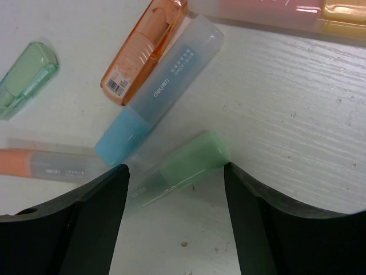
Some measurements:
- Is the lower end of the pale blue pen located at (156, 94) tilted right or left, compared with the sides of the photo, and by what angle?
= Left by 38 degrees.
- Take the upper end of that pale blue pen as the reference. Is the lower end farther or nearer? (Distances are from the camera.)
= Farther.
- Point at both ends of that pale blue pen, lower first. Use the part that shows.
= (104, 162) and (212, 24)
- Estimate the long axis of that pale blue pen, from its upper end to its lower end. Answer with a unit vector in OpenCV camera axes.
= x=-0.64, y=0.73, z=0.23
